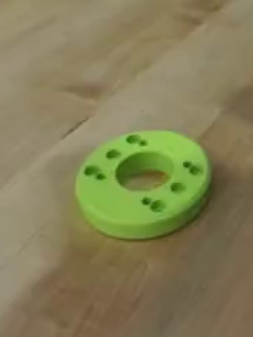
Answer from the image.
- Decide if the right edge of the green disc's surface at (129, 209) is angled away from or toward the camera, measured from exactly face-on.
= toward
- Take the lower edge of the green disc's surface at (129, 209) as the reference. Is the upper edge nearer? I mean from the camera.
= no
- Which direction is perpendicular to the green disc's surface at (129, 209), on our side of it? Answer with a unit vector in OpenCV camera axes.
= x=-0.14, y=-0.70, z=-0.70
